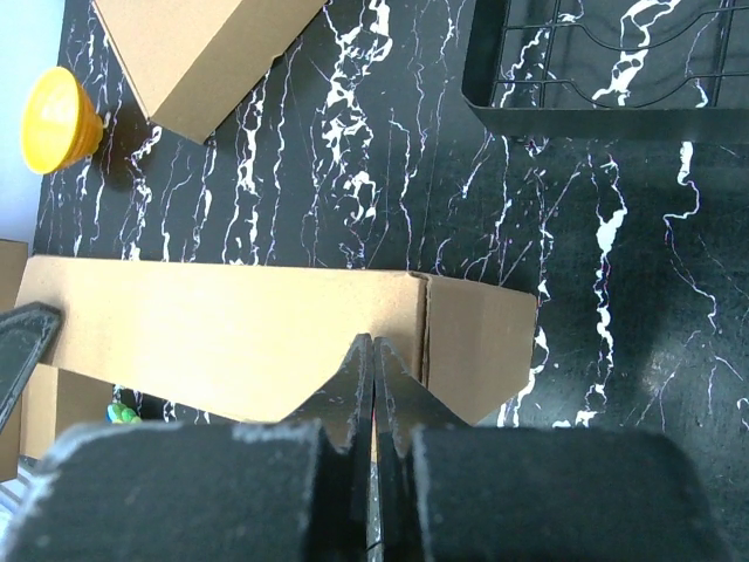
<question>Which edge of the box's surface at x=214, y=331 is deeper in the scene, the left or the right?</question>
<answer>Left</answer>
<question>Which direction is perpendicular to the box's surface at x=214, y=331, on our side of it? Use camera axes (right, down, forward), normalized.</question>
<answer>[-0.47, -0.07, -0.88]</answer>
